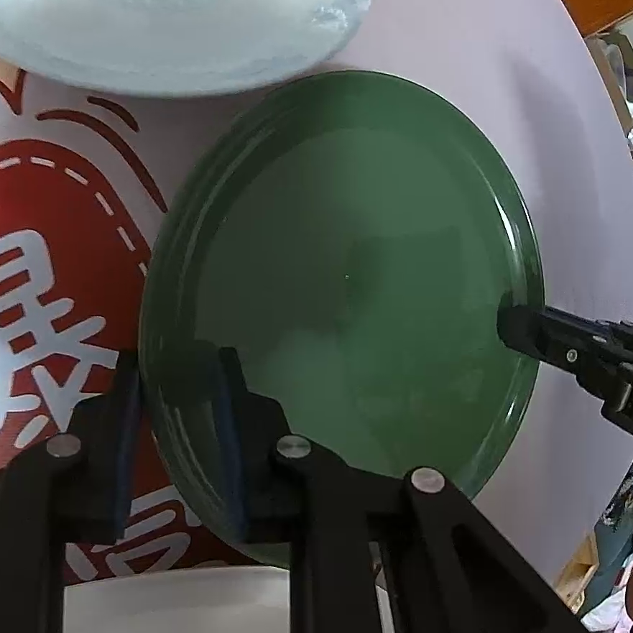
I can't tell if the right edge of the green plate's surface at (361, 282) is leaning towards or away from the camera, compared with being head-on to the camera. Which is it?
Away
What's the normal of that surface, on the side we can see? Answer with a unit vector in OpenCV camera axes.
[0.46, 0.03, -0.89]
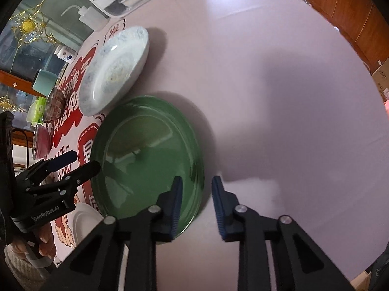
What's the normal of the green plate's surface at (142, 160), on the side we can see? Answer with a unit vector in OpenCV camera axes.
[-0.33, -0.09, -0.94]
